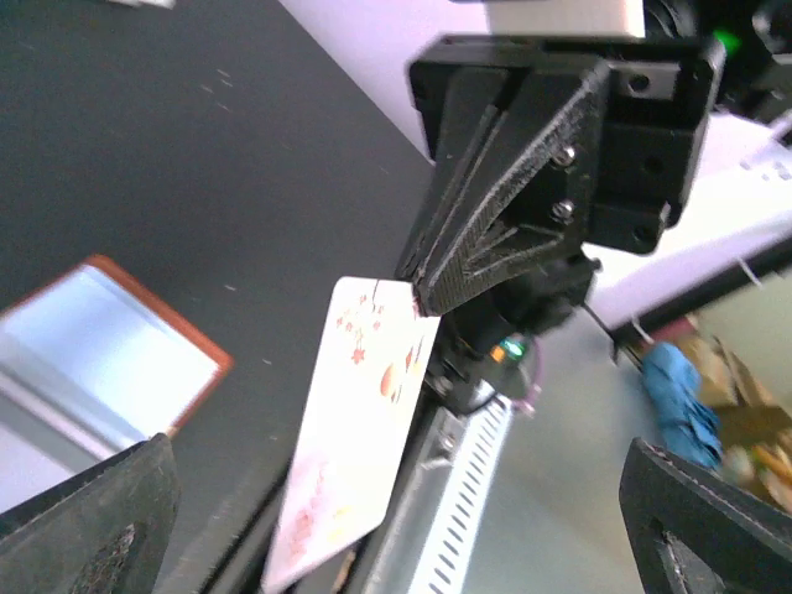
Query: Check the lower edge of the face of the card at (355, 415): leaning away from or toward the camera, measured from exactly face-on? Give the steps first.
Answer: Normal (right, down, forward): (0.79, 0.32, -0.53)
Result: away from the camera
